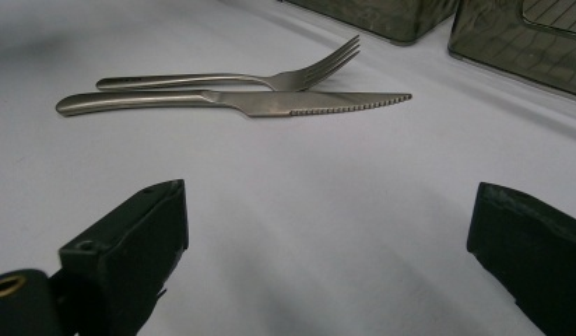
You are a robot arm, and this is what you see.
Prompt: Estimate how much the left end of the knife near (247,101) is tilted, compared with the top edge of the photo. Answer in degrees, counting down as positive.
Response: -1

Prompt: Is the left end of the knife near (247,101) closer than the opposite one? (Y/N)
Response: N

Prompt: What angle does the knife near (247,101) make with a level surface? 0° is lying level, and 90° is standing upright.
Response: 1°

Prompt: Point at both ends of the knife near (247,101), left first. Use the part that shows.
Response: (54,98) and (410,104)

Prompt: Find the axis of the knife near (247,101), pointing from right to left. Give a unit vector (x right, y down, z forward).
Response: [-0.98, -0.05, 0.19]

